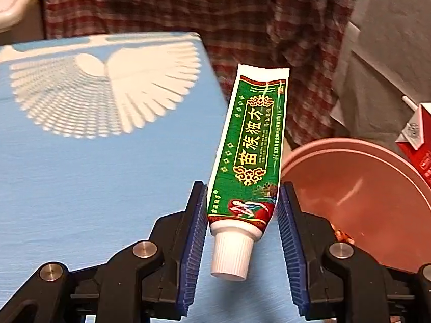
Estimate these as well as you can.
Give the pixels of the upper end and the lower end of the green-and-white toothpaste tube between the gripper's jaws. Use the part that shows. <266, 65> and <227, 279>
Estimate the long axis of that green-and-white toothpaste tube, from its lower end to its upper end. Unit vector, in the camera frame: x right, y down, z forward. [0.21, -0.82, 0.53]
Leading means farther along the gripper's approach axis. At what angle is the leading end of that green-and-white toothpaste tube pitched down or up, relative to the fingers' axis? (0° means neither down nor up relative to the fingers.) 32° up.
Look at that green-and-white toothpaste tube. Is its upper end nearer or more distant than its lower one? More distant.
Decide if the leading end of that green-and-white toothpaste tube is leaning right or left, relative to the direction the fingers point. Right.
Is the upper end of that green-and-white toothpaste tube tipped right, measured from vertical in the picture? Yes.
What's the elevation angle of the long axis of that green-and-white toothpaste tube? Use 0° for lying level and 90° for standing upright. 6°.
